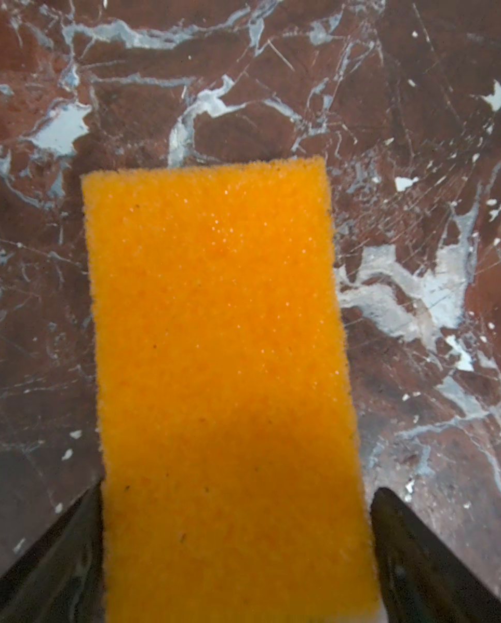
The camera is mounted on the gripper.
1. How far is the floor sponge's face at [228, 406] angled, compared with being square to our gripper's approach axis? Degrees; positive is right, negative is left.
4
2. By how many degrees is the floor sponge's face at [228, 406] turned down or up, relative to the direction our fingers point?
up by 34°
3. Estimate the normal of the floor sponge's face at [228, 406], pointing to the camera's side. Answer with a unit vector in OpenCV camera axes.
(0.11, -0.12, -0.99)
